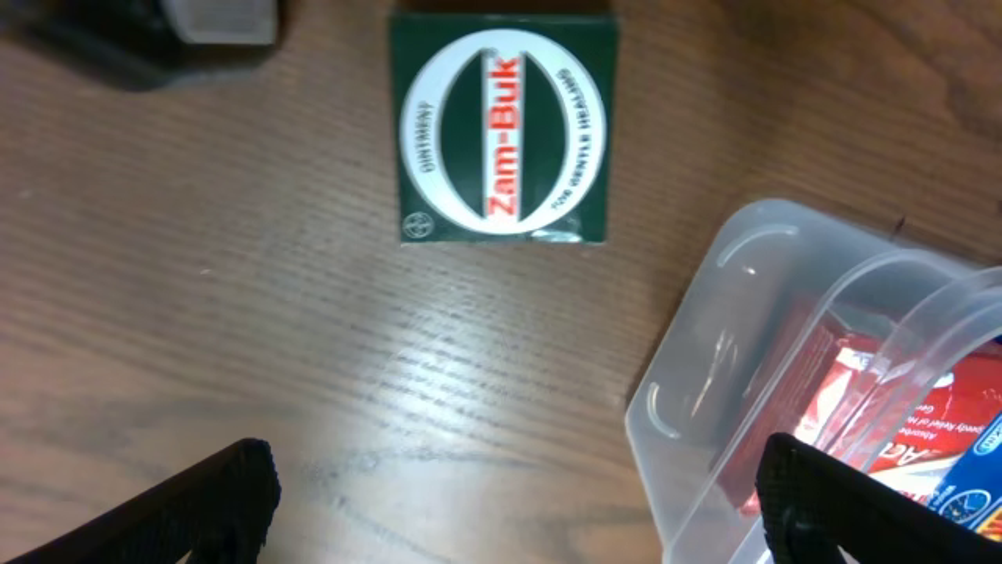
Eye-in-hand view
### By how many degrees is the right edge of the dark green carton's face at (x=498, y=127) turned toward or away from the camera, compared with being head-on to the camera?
Away by 2°

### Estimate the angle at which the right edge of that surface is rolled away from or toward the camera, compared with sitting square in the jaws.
Away by 3°

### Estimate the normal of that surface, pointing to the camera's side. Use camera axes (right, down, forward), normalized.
x=0.03, y=0.41, z=-0.91

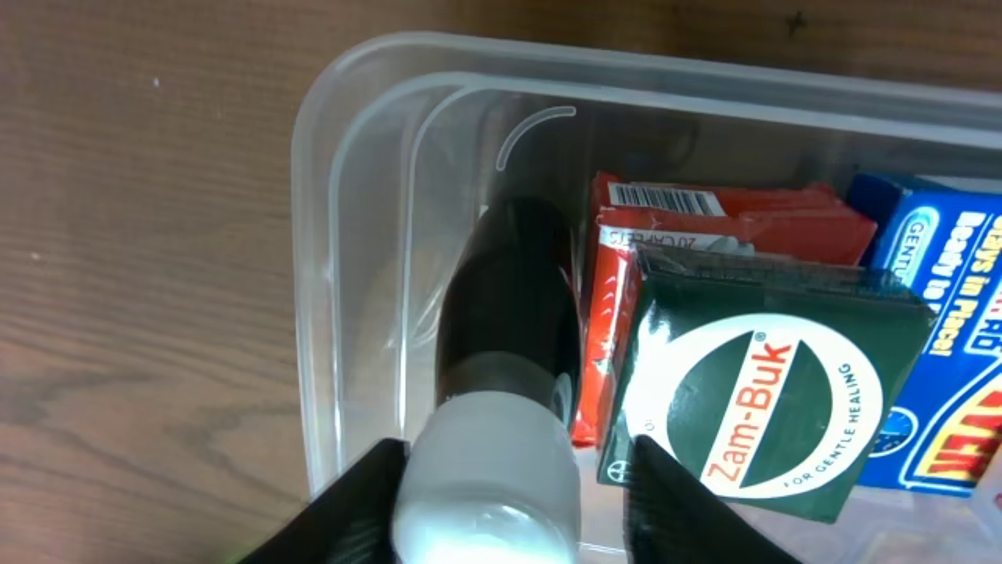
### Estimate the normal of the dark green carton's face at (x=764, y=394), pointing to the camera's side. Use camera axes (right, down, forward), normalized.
x=-0.17, y=0.42, z=-0.89

